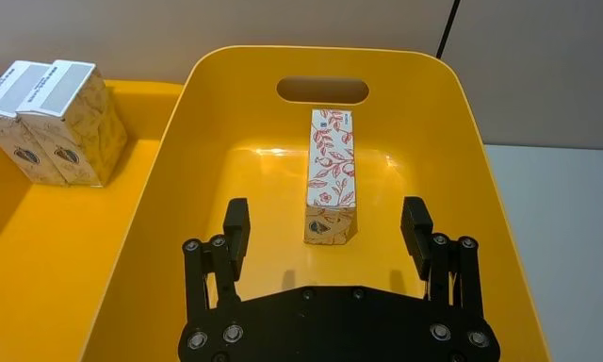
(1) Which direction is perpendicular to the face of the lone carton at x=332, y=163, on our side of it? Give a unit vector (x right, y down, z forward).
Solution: [-0.01, -0.56, -0.83]
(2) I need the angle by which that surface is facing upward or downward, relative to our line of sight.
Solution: 37 deg upward
